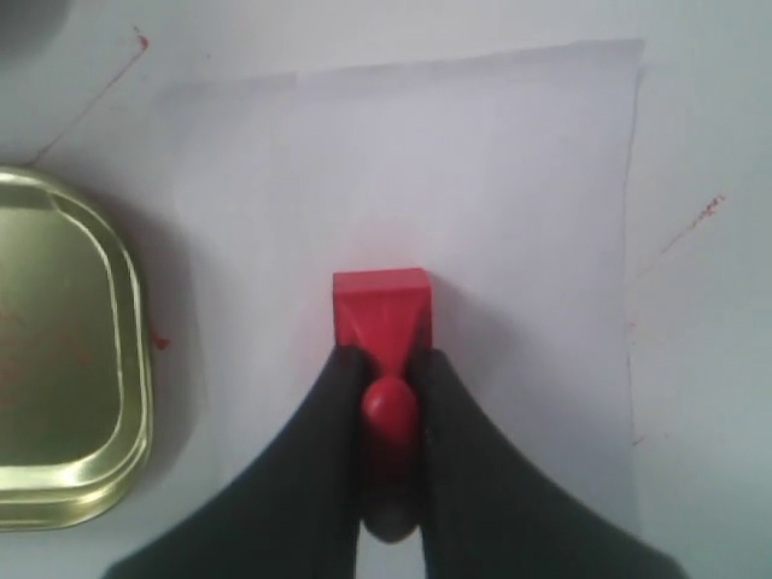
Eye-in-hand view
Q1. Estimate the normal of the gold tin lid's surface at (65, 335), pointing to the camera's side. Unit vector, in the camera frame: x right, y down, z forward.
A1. x=0.10, y=0.31, z=-0.95

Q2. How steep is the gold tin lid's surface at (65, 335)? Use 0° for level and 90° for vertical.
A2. 2°

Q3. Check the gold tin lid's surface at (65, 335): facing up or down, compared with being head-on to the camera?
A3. Down

